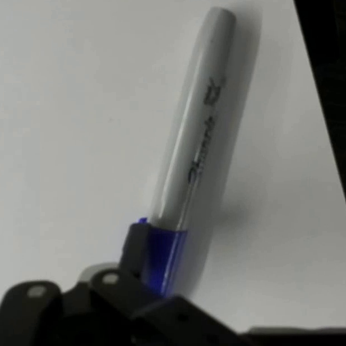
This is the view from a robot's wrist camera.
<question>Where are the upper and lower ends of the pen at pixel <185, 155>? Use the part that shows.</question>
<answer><221, 8> and <152, 292></answer>
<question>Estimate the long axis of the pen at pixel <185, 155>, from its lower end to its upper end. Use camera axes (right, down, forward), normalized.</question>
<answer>[0.23, -0.97, -0.06]</answer>
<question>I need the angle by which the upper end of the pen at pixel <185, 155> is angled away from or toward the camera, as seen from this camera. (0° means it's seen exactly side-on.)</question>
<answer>toward the camera by 1°</answer>
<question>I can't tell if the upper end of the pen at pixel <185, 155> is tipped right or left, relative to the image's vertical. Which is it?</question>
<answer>right</answer>
